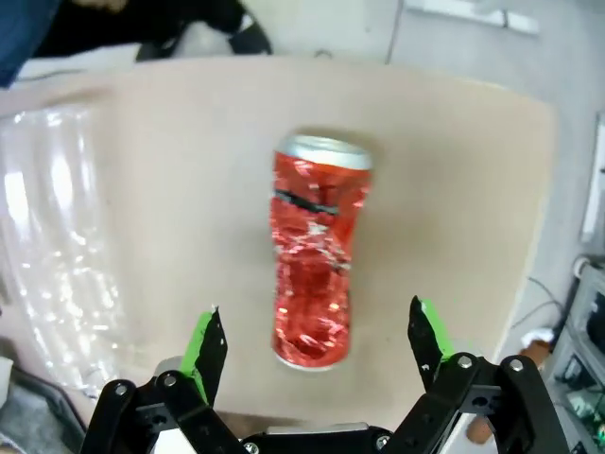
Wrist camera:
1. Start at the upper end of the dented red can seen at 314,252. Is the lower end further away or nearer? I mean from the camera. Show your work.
Ends: lower 314,369; upper 314,134
Axis, upper to lower (right, down, forward): (0.01, 0.95, 0.30)
Result: further away
